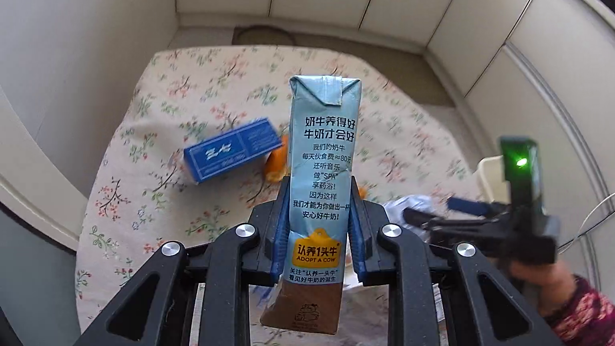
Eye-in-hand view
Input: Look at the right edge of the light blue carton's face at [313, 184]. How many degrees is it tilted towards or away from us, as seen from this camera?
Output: 3 degrees towards us
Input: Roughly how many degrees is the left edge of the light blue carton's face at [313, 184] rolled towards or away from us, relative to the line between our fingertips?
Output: 2 degrees away from us
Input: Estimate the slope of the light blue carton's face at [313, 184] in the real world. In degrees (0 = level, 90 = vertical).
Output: 33 degrees
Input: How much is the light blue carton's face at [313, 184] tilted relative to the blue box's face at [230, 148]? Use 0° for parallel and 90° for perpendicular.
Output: 29 degrees
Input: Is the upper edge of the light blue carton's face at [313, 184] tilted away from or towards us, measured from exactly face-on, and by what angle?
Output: 2 degrees towards us
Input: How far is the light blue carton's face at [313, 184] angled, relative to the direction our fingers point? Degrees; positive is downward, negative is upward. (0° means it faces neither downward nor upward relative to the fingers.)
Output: -27
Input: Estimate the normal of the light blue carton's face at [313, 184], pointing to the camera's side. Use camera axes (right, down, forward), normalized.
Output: x=-0.07, y=-0.01, z=-1.00
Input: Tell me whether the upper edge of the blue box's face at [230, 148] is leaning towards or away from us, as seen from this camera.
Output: away from us
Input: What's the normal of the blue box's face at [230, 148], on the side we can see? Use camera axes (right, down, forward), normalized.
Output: x=0.39, y=-0.18, z=-0.90
